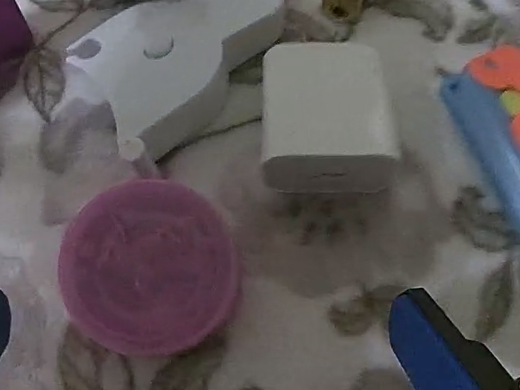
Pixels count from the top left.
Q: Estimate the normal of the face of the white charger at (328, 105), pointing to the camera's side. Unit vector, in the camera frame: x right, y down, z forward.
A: (-0.07, -0.36, -0.93)
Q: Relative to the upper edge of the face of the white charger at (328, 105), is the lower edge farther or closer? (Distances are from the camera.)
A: closer
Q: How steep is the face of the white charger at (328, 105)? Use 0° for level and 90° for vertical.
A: 2°
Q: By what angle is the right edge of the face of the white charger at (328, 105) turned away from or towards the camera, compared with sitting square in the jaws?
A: towards by 12°
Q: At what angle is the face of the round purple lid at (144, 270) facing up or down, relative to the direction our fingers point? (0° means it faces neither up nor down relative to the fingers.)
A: up by 38°
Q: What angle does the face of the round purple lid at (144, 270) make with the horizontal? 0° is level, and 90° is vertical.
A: 3°
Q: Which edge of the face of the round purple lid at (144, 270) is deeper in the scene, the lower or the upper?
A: upper
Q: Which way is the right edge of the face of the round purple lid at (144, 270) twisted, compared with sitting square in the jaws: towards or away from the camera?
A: towards
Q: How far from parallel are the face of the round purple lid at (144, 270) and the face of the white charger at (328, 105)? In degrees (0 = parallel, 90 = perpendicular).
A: 5°
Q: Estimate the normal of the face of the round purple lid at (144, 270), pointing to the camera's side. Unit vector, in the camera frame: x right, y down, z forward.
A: (-0.01, -0.31, -0.95)
